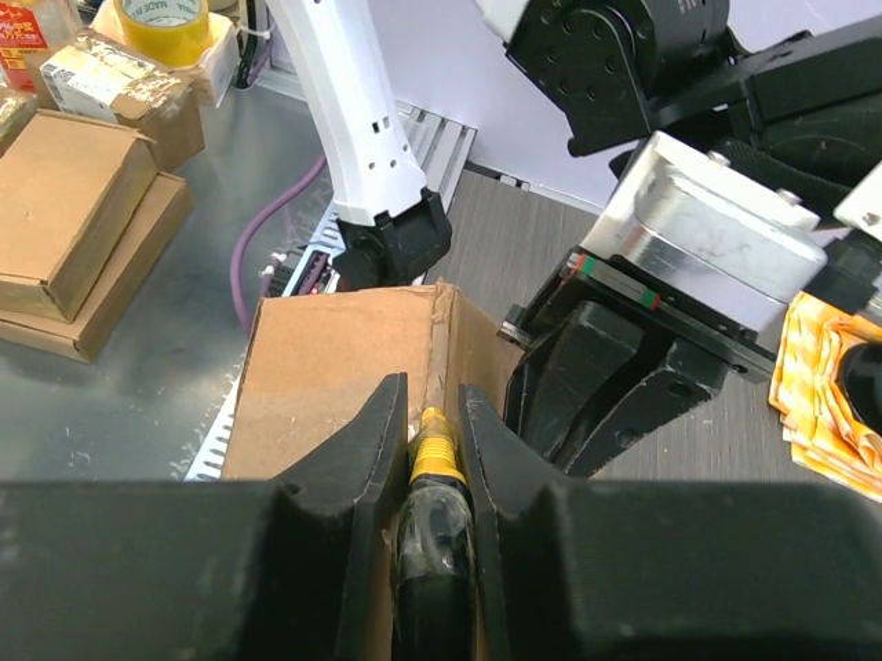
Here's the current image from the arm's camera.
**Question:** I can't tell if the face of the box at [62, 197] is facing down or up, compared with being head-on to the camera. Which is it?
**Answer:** up

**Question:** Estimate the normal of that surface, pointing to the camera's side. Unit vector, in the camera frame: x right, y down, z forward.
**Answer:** x=0.17, y=-0.49, z=-0.85

